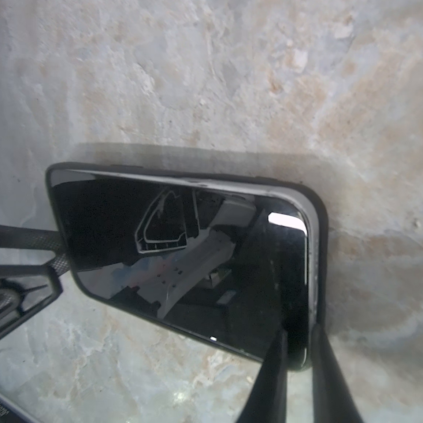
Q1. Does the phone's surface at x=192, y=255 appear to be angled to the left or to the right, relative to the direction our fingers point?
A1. To the left.

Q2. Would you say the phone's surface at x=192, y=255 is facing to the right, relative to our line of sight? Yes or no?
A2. No.

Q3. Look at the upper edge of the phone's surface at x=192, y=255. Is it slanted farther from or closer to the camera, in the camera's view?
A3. Closer to the camera.

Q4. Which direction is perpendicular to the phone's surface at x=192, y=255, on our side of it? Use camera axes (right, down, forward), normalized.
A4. [-0.63, 0.27, -0.73]

